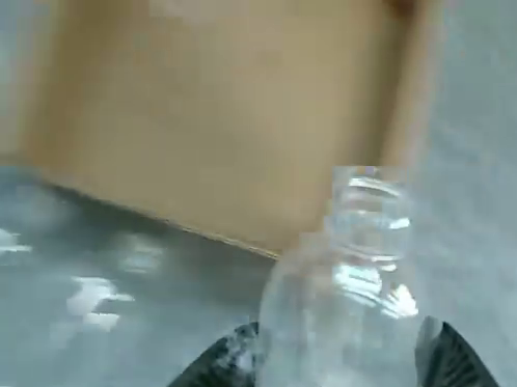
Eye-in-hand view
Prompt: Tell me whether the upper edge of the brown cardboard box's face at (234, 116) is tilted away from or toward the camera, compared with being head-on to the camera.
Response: away

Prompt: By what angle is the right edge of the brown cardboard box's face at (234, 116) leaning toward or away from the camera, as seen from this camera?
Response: toward by 5 degrees

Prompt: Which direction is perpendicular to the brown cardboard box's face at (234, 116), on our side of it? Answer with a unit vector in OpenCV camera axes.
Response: x=-0.05, y=-0.17, z=-0.98

